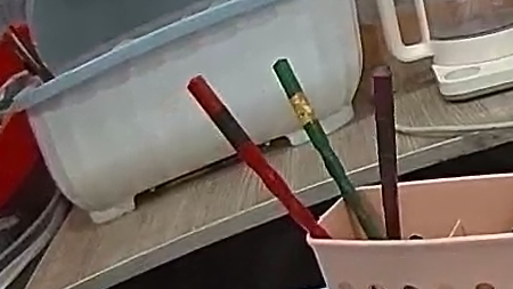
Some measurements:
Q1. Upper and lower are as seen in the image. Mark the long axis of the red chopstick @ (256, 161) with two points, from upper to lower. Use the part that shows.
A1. (191, 78) and (324, 242)

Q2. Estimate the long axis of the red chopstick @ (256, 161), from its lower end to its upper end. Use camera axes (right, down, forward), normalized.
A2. x=-0.65, y=-0.75, z=-0.15

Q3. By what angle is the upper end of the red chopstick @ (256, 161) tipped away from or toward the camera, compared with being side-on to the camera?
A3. Toward the camera by 10 degrees.

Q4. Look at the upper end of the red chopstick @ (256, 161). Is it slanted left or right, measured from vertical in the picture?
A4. Left.

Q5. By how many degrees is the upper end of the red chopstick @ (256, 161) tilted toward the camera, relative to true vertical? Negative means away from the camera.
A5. -5

